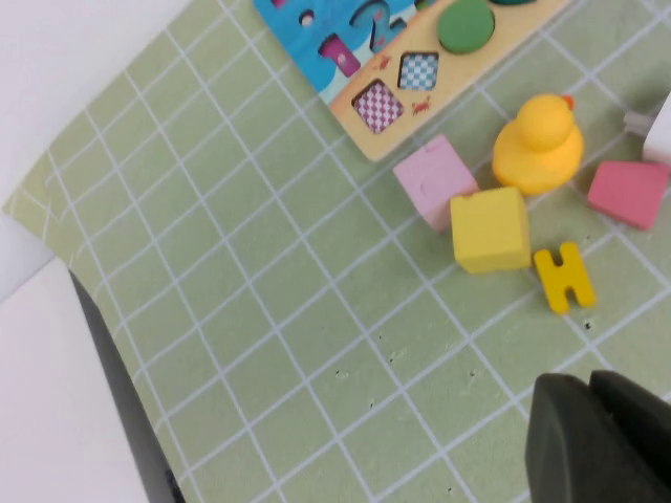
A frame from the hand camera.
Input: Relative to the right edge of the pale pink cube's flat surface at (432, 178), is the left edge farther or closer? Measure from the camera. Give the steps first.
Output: Normal (right, down, forward): x=-0.42, y=-0.27, z=-0.87
Result: Farther
